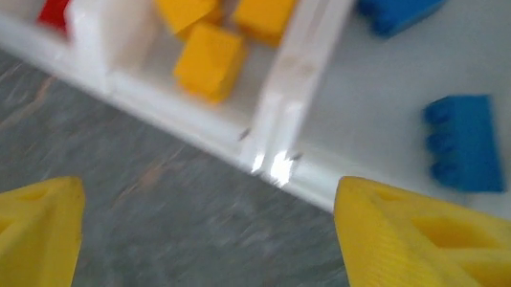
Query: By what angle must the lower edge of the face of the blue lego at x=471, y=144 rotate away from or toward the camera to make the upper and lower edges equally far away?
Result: Turn it away from the camera by 4°
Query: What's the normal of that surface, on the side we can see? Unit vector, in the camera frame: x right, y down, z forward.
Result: [-0.13, -0.05, -0.99]
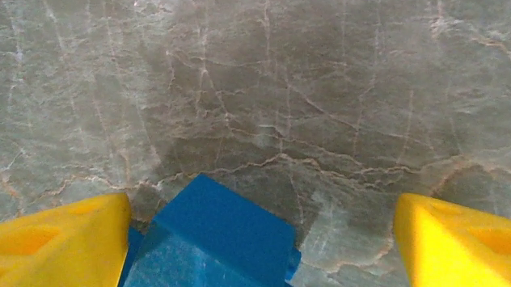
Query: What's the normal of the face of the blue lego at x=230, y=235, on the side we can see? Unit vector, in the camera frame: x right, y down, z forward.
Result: [0.42, -0.82, -0.38]
